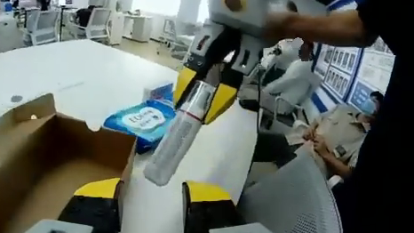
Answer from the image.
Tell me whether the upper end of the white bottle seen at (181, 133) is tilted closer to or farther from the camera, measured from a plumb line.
farther from the camera

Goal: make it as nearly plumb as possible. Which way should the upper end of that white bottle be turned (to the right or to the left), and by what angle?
turn it 13 degrees to the left

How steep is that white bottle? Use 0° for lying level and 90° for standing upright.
51 degrees

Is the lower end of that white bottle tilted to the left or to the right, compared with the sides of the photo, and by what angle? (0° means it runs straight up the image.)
30 degrees to the left

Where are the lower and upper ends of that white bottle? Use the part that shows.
(152, 182) and (208, 84)

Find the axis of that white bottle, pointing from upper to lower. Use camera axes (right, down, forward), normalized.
x=-0.46, y=0.87, z=-0.18

